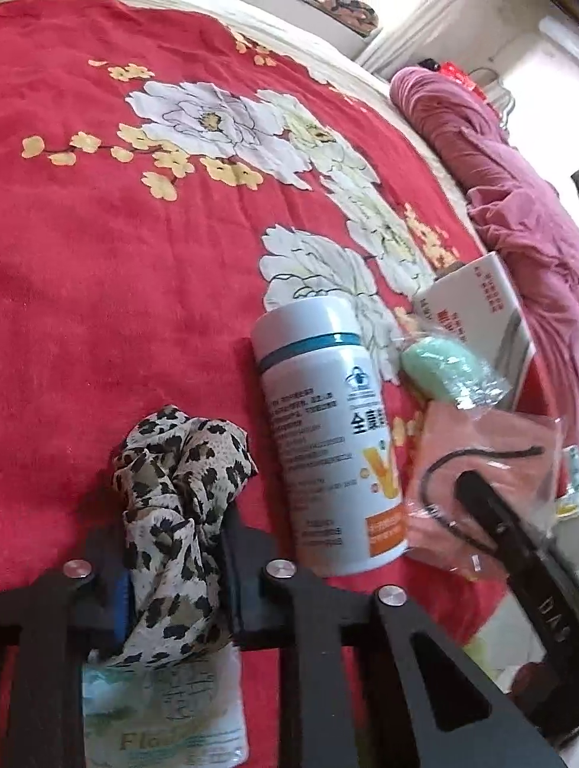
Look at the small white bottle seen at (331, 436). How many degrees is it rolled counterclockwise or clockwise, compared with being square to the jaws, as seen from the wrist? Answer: counterclockwise by 11 degrees
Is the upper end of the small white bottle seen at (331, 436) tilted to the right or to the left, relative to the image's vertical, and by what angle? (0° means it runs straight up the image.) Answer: to the left by 12 degrees
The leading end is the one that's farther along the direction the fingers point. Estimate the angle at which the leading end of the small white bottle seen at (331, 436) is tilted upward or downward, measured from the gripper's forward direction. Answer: upward by 64 degrees
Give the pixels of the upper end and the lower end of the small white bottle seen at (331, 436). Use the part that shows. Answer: (296, 300) and (353, 573)
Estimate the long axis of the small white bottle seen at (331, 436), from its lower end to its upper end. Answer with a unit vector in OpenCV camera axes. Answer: (-0.23, -0.96, 0.18)
